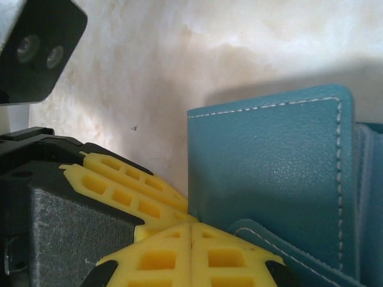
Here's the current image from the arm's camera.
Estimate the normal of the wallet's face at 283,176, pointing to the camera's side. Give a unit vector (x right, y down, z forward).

(-0.79, 0.04, -0.62)

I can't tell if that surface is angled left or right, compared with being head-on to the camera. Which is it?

Left

